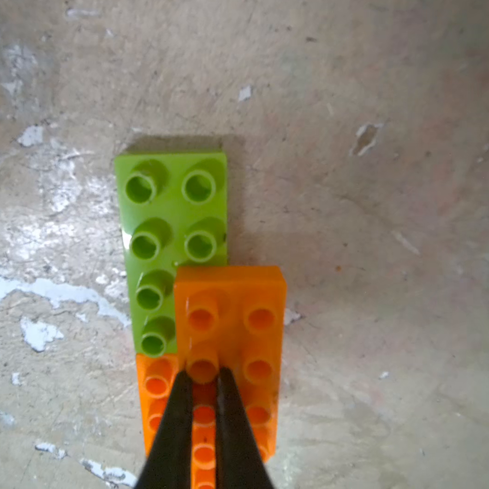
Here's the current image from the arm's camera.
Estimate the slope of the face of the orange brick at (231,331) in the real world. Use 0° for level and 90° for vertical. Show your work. Normal (right, down, forward): x=0.08, y=0.33, z=-0.94
Up: x=0.10, y=0.42, z=-0.90
Result: 6 degrees
